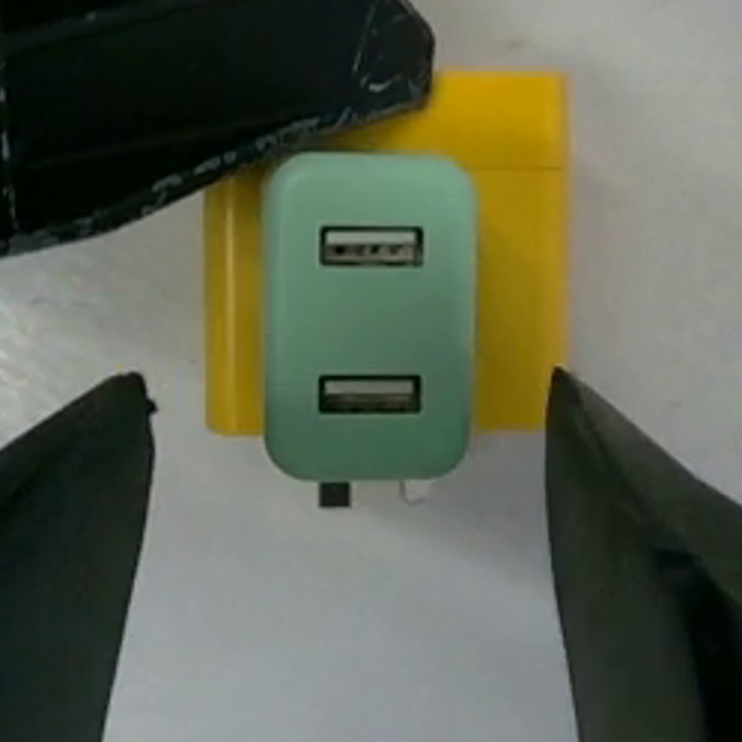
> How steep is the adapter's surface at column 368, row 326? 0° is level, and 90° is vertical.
3 degrees
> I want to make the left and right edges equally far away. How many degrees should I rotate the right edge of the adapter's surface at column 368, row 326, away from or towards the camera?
Turn it towards the camera by 3 degrees
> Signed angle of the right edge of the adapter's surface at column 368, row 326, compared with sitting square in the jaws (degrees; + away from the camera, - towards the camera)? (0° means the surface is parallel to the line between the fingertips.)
4
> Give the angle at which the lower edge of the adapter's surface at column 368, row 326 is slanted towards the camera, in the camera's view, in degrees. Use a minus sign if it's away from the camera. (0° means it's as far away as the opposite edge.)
-6
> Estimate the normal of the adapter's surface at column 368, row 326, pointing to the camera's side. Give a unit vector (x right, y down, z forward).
(0.05, 0.14, -0.99)
